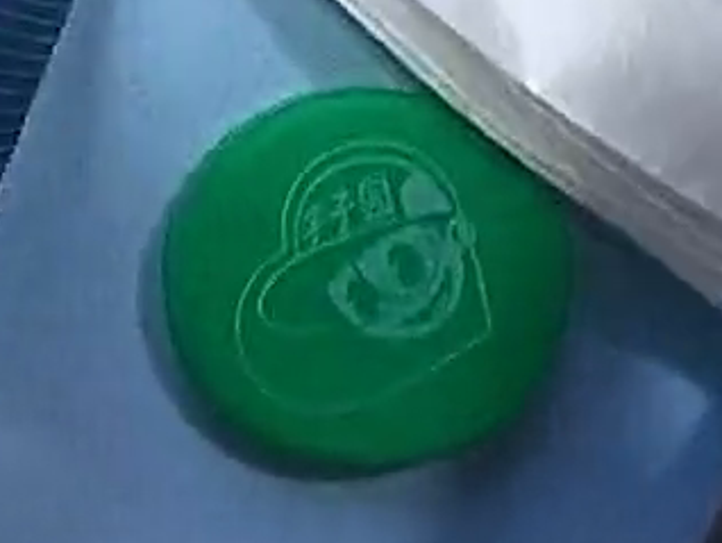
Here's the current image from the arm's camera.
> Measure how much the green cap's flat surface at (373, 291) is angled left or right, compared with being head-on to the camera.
14° right
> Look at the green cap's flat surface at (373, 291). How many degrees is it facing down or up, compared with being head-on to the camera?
9° down
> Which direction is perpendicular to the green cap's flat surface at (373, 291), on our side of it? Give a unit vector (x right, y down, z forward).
[0.22, 0.15, -0.96]
